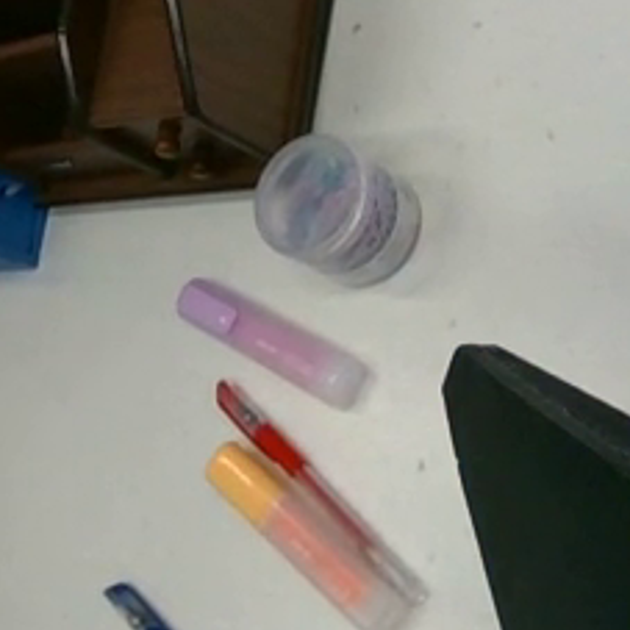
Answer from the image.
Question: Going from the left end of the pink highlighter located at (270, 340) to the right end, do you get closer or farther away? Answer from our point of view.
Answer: closer

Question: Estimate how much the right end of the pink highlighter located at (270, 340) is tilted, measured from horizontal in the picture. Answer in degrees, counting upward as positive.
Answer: -30

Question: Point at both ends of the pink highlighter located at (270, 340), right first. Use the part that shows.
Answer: (361, 392) and (181, 290)

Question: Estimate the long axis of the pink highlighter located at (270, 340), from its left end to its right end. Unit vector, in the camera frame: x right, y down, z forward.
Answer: x=0.75, y=0.39, z=-0.53

